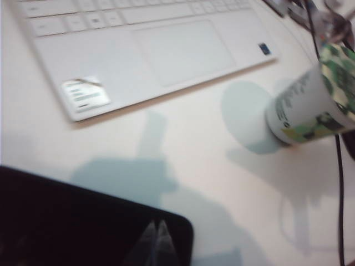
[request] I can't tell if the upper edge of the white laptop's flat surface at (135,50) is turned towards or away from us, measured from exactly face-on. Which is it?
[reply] Away from us.
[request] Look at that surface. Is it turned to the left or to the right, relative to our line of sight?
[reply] To the right.
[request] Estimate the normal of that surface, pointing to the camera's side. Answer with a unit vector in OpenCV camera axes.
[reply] (0.40, -0.34, -0.85)
